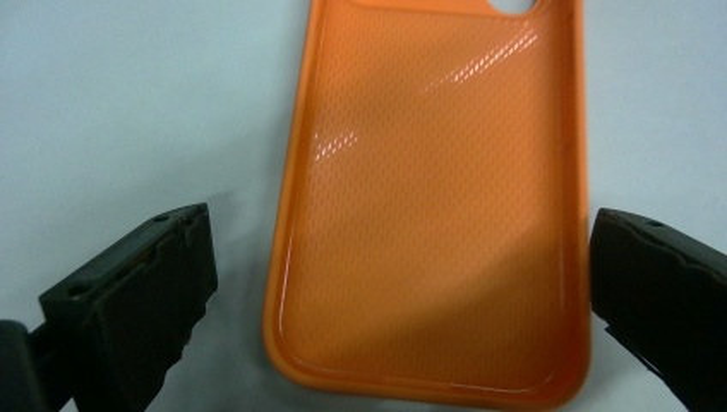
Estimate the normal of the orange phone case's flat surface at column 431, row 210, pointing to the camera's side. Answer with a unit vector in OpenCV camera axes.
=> (-0.01, -0.22, -0.98)
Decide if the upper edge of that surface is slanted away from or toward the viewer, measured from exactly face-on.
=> Away
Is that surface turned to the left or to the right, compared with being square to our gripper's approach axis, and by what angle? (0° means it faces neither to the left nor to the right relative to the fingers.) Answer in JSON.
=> {"direction": "left", "degrees": 1}
